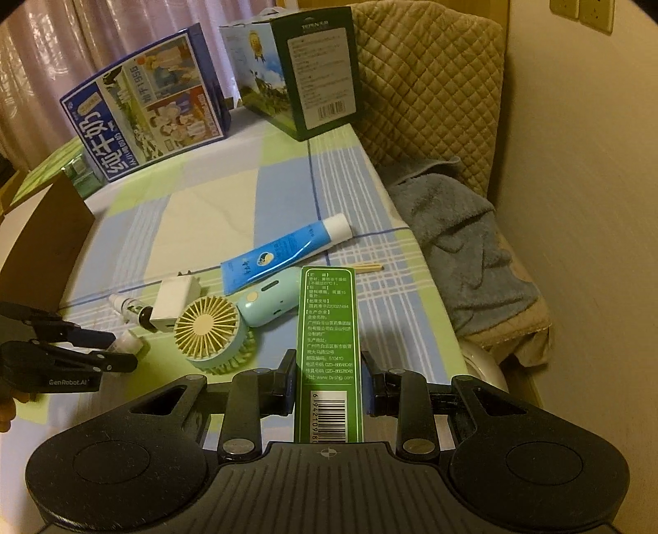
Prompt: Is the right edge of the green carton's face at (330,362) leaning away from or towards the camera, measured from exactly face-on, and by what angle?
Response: 2° away from the camera

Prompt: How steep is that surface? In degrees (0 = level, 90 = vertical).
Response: 9°

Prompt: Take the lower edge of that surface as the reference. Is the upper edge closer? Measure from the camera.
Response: no

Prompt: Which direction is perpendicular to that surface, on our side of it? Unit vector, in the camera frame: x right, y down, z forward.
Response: [0.03, -0.61, -0.79]

